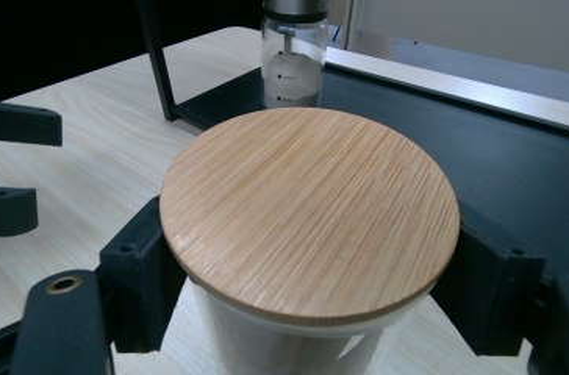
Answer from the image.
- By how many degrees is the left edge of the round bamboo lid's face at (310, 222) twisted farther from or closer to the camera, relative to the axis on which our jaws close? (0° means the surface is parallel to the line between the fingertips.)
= Closer by 1°
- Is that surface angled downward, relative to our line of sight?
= Nope
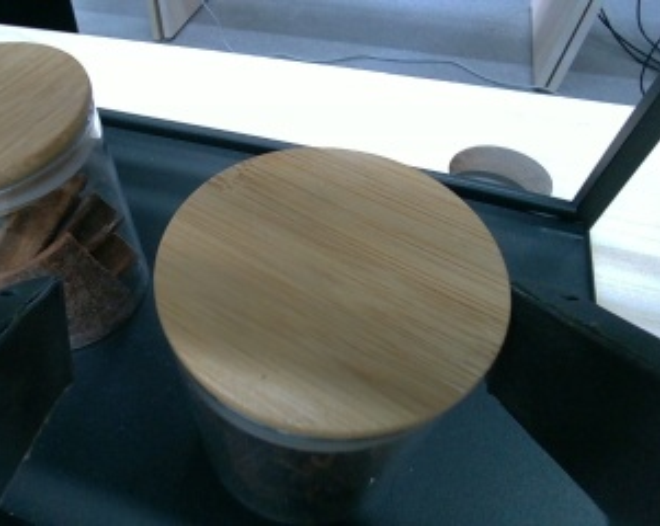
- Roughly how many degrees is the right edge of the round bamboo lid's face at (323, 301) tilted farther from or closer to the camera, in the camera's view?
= Farther by 7°
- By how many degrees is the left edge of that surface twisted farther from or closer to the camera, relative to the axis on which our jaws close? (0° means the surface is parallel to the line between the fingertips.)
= Farther by 4°
